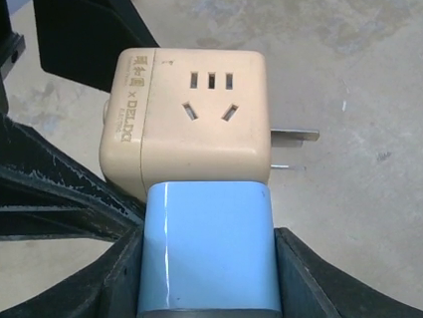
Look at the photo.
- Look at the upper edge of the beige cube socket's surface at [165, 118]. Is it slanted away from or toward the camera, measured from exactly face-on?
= away from the camera
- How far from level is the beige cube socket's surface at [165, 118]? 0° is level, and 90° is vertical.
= 21°
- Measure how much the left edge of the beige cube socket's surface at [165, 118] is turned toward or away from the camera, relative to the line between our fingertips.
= 0°
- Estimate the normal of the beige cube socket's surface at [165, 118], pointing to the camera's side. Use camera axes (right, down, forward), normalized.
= [0.00, -0.54, -0.84]
